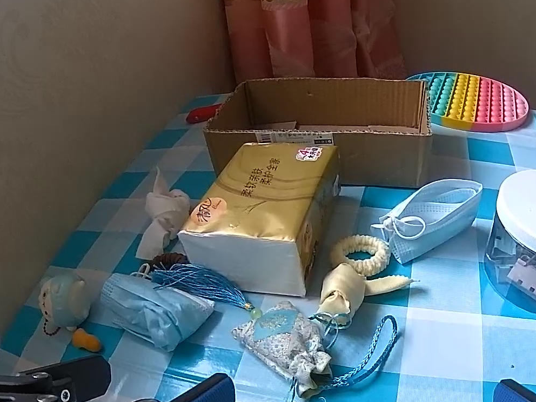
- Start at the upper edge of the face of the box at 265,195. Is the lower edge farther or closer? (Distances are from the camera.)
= Closer.
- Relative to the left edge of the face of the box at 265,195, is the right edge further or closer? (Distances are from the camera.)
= Closer.
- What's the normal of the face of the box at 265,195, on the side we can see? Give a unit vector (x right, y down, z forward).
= x=-0.17, y=-0.79, z=-0.59
